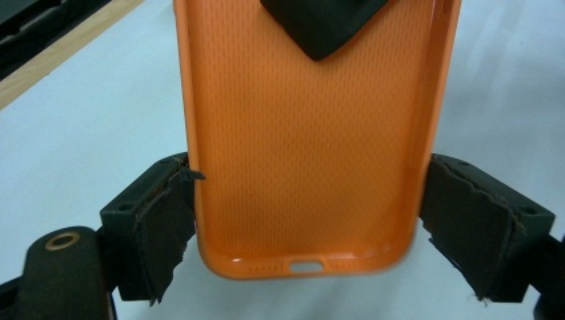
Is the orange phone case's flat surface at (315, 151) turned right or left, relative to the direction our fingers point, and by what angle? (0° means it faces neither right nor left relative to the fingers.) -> Right by 1 degree.
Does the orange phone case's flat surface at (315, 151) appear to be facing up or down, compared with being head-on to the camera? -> Down.
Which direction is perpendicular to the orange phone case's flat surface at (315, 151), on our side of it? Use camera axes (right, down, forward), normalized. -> (0.01, 0.24, -0.97)
